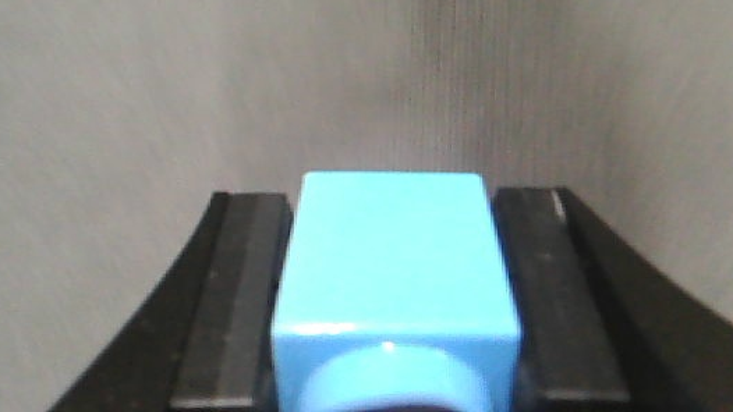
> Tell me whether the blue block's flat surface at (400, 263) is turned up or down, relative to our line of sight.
up
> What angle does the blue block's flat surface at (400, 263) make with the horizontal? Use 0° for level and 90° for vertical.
61 degrees
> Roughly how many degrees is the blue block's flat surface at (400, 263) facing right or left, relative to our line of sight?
right by 5 degrees
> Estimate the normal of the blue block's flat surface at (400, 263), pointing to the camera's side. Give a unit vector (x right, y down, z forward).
x=0.03, y=-0.79, z=-0.61
